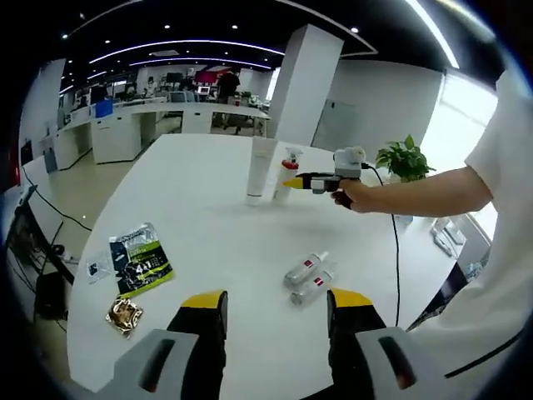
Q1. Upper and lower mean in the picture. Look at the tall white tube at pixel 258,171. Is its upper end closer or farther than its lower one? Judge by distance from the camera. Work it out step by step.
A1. Ends: upper 265,137; lower 252,205
Axis, lower to upper (right, down, forward): x=0.19, y=-0.83, z=-0.52
Result: closer

